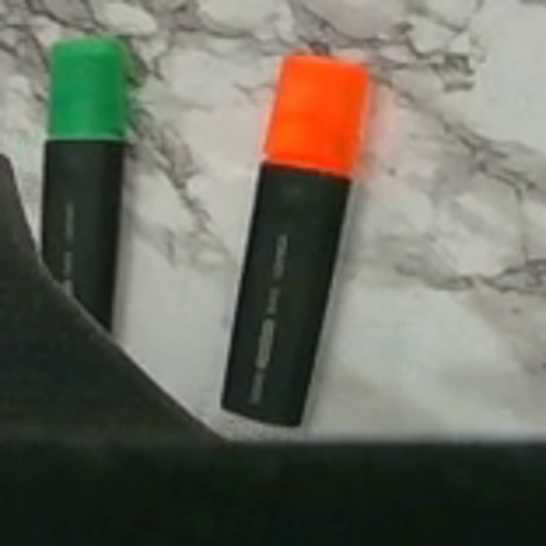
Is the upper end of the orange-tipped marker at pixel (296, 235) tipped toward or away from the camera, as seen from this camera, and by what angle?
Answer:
3° away.
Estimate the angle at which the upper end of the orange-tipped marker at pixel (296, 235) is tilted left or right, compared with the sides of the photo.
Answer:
11° right.
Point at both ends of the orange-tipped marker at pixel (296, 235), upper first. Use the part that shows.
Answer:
(330, 58) and (261, 418)
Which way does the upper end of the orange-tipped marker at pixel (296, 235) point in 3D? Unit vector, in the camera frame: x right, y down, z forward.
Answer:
x=0.20, y=-0.98, z=0.02
